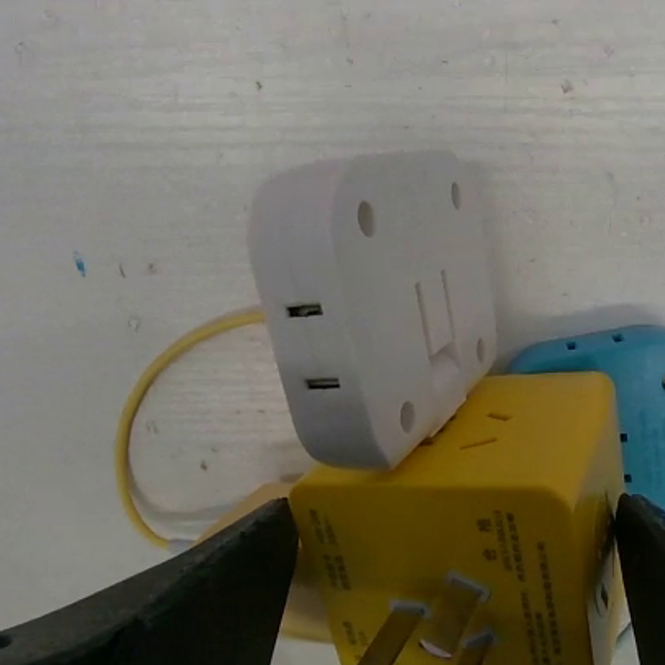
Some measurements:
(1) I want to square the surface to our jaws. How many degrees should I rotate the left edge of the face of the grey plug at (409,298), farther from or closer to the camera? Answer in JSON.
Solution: {"turn": "farther", "degrees": 69}
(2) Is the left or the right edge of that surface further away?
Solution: Right.
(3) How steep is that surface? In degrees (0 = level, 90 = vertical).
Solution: 69 degrees.
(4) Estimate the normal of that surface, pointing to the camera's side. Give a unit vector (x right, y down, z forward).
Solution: (0.83, -0.08, -0.56)
